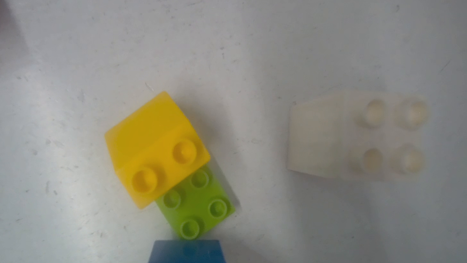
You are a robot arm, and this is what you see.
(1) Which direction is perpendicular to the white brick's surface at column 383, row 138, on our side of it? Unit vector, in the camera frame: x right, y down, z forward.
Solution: x=0.33, y=-0.06, z=-0.94
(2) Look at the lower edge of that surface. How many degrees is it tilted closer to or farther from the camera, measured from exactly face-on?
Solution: 2° closer
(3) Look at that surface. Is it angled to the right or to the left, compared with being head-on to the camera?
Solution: right
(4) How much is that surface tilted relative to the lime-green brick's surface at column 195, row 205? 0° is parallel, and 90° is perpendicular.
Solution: 5°
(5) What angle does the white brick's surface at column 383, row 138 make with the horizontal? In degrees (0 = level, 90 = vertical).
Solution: 4°
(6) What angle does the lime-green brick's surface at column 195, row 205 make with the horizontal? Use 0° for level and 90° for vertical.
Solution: 2°
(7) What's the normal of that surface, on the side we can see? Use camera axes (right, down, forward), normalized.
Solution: x=0.39, y=-0.01, z=-0.92
